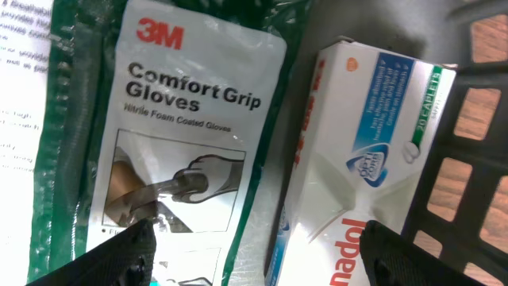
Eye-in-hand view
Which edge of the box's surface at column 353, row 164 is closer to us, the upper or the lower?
upper
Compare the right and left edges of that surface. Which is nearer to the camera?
left
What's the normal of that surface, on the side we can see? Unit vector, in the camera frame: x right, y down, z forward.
x=0.08, y=0.25, z=-0.97
